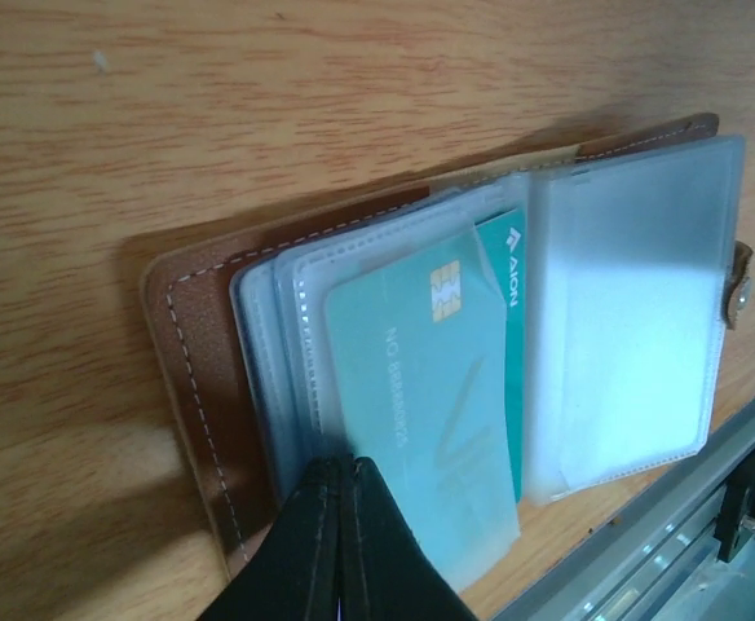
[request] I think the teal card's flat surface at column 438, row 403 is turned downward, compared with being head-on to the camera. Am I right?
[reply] yes
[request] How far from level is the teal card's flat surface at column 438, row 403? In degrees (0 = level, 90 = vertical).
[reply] 3 degrees
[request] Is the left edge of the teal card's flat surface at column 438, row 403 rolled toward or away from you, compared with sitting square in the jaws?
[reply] toward
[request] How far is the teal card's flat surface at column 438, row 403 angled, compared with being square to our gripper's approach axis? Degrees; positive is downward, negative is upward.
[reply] -9
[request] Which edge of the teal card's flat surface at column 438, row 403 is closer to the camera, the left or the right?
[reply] left
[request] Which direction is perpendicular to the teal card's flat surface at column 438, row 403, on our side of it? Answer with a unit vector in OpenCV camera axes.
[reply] x=0.66, y=0.25, z=-0.71
